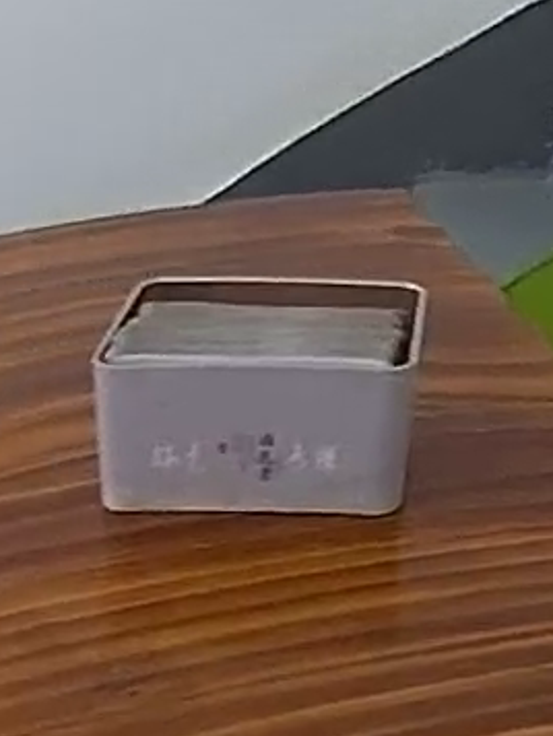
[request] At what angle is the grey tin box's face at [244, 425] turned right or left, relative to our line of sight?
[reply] left by 9°
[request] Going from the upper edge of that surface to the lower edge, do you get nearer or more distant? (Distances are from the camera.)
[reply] more distant
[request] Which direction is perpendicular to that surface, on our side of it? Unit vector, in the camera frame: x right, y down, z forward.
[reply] (-0.13, 0.40, -0.91)
